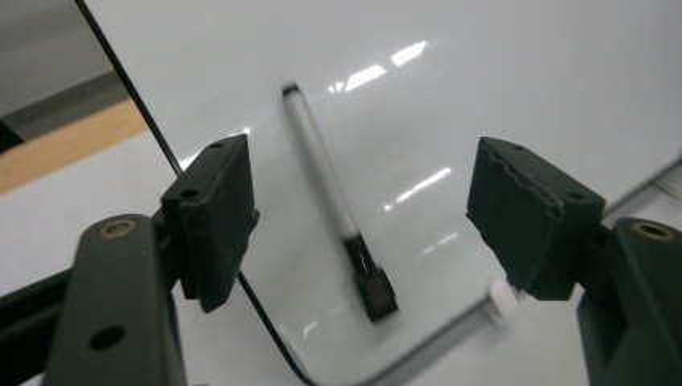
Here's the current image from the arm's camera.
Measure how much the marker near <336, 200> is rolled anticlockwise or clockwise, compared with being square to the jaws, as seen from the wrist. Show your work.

Ends: upper <286, 85>; lower <385, 317>
Axis, lower to upper (right, down, forward): (-0.39, -0.92, -0.08)
Fingers: (0.00, -0.30, 0.95)
Result: anticlockwise by 23°

